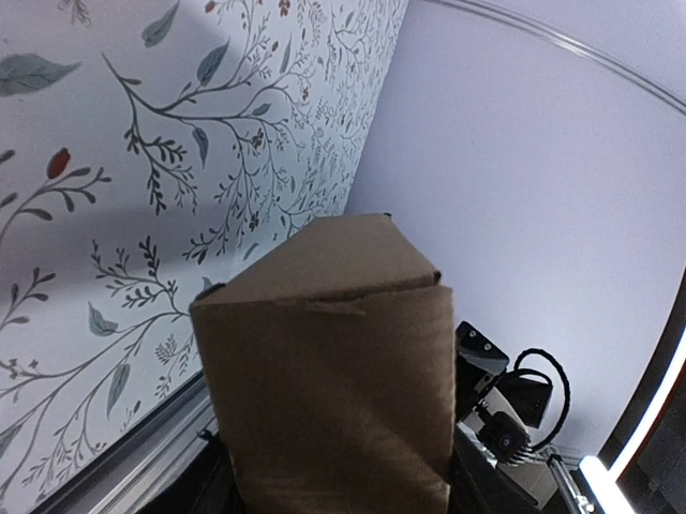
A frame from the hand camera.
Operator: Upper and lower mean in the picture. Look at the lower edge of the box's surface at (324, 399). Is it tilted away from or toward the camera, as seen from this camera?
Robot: Away.
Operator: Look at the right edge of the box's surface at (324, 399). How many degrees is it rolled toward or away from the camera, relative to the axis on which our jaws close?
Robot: Toward by 1 degree.
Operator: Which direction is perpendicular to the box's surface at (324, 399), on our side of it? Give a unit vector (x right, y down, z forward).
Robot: [-0.01, 0.15, -0.99]
